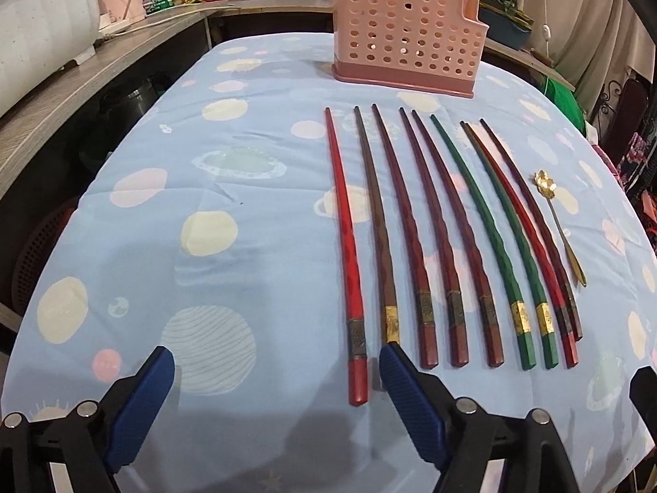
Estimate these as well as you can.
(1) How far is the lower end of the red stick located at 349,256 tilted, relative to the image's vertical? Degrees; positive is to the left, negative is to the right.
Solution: -6
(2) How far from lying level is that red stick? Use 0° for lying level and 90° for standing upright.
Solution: 0°.
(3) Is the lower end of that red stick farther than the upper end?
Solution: No.
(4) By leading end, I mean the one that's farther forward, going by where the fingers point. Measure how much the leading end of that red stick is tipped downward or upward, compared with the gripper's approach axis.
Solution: Upward by 43°.
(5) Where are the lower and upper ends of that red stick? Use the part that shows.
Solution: 358,406 and 326,108
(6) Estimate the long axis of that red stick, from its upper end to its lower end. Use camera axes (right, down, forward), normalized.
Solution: (0.06, 0.81, -0.58)
